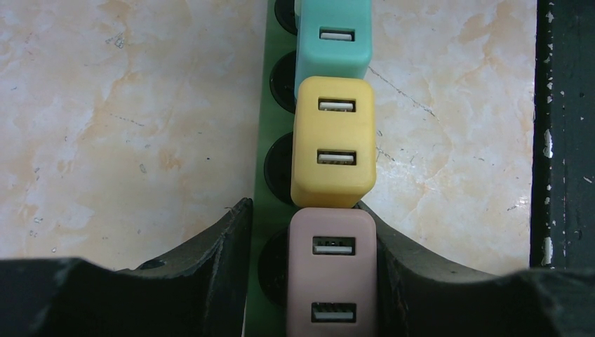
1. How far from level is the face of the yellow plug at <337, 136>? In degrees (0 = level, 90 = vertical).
1°
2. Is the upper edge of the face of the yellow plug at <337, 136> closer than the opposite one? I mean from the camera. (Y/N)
N
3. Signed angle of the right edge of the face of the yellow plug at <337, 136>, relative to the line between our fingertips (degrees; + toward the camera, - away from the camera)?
-2
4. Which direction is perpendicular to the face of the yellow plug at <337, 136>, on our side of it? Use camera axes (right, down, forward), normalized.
x=0.02, y=-0.28, z=-0.96
